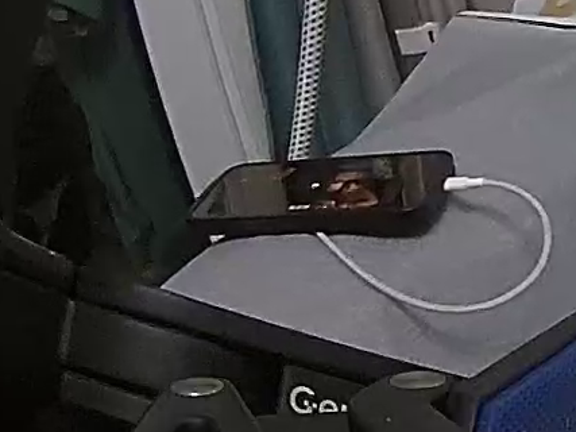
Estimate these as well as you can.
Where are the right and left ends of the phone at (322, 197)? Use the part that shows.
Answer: (456, 192) and (189, 202)
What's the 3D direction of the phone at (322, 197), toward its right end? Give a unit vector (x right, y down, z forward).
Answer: x=0.88, y=-0.04, z=-0.46
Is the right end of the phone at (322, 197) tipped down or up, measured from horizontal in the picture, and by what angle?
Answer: 2° up
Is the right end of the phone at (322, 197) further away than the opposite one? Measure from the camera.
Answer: No
